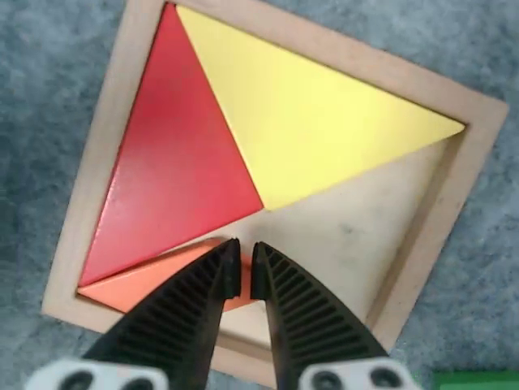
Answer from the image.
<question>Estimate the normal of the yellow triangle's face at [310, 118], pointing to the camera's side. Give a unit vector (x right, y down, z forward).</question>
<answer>x=0.03, y=0.20, z=-0.98</answer>
